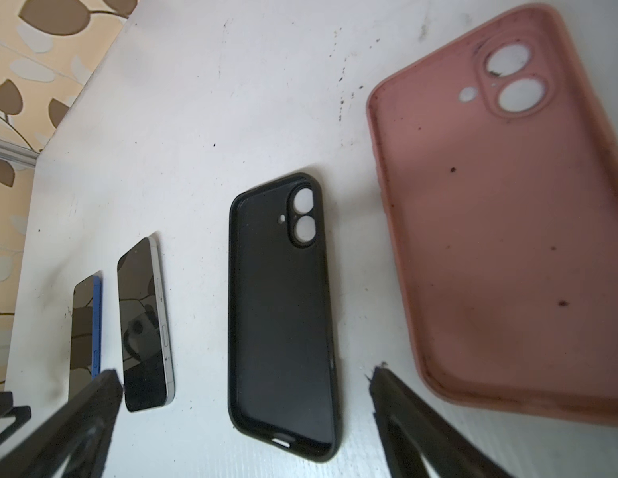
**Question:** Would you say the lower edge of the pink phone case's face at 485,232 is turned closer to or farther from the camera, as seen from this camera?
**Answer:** Closer to the camera

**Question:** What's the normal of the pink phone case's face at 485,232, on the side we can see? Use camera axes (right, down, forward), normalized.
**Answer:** x=-0.46, y=-0.17, z=-0.87

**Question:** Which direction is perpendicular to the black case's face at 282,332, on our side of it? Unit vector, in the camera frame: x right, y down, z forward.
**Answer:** x=-0.45, y=-0.17, z=-0.88

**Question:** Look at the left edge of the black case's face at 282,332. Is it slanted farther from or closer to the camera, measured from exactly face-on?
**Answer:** Farther from the camera

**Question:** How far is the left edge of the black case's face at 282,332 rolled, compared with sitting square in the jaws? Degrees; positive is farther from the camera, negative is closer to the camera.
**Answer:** 40

